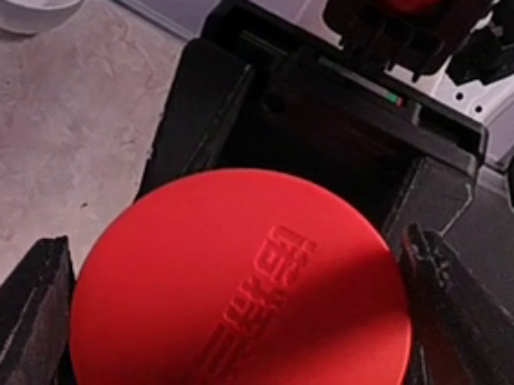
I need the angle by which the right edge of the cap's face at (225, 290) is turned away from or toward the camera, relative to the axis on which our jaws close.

away by 5 degrees

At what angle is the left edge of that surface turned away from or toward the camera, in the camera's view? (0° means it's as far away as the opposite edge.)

toward by 4 degrees

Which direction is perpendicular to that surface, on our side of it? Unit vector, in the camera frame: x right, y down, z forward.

x=0.11, y=-0.17, z=-0.98

